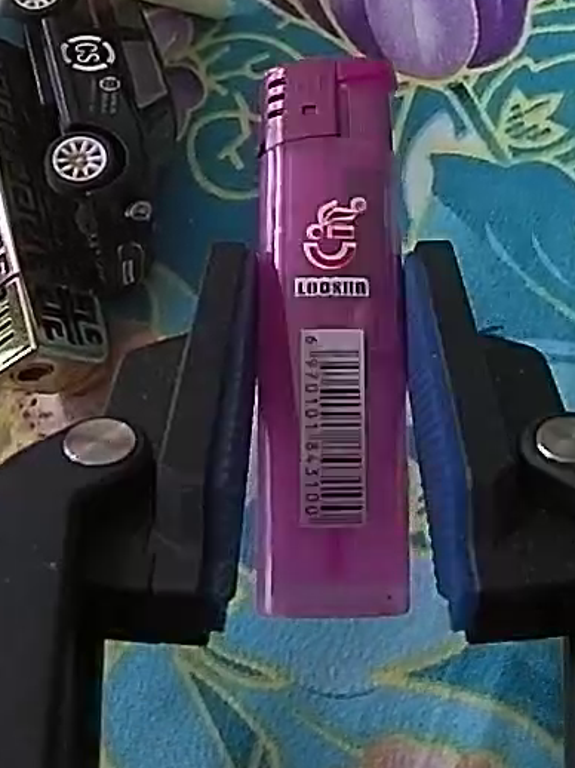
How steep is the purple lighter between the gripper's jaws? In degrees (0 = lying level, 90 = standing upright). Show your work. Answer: Ends: upper 325,60; lower 341,617
Axis, lower to upper (right, down, forward): [-0.01, -0.99, 0.15]
Up: [-0.12, -0.30, -0.95]
Result: 9 degrees
